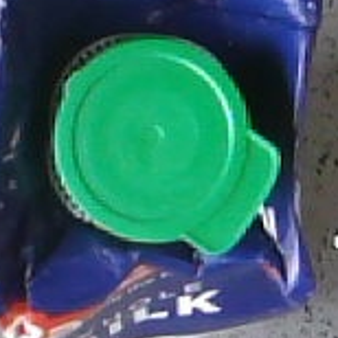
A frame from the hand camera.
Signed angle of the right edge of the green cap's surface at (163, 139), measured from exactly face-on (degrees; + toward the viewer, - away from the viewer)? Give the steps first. Normal (right, down, forward): x=-0.19, y=0.01, z=-0.98
Result: 11
